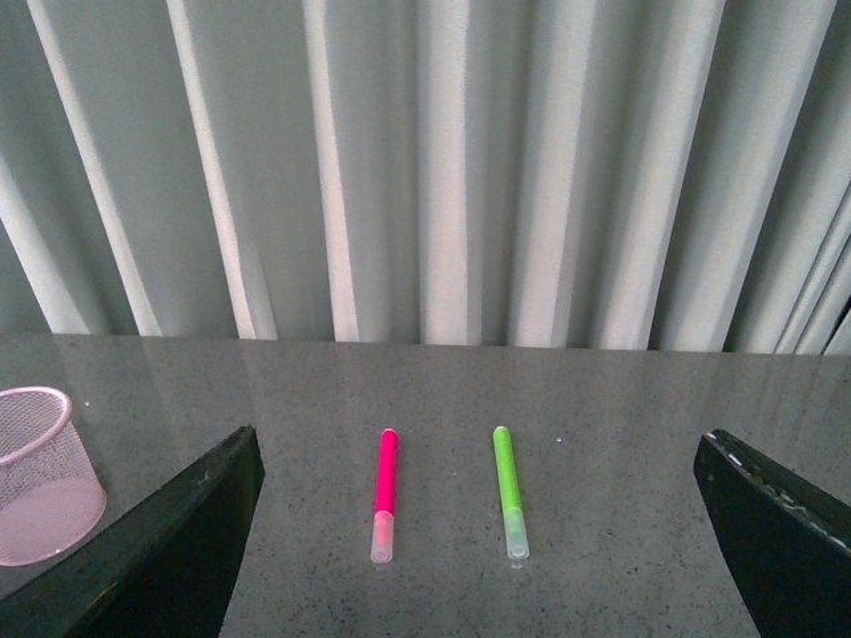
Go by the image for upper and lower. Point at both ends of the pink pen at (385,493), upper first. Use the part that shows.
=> (390,428) and (380,563)
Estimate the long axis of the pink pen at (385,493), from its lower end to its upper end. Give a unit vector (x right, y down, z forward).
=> x=0.00, y=-0.50, z=0.86
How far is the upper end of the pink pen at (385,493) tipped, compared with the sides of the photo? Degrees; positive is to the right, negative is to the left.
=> 4
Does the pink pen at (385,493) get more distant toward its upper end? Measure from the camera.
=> Yes
